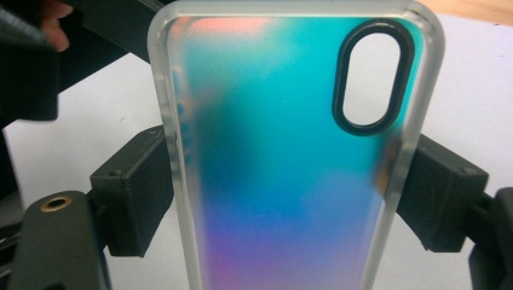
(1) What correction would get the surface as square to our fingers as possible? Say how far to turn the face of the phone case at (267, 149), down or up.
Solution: turn it up by 10 deg
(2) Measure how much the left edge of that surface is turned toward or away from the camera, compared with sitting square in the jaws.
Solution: away from the camera by 4 deg
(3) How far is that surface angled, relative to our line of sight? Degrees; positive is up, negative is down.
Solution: -28
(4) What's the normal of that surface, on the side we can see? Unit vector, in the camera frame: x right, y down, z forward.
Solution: [-0.07, 0.46, -0.88]
